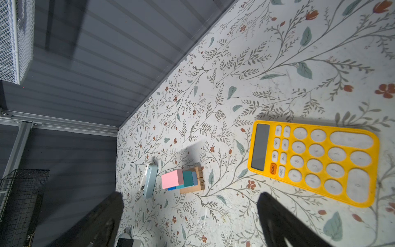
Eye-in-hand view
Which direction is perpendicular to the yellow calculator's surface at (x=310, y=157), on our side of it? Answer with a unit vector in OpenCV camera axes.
x=-0.63, y=-0.15, z=-0.76
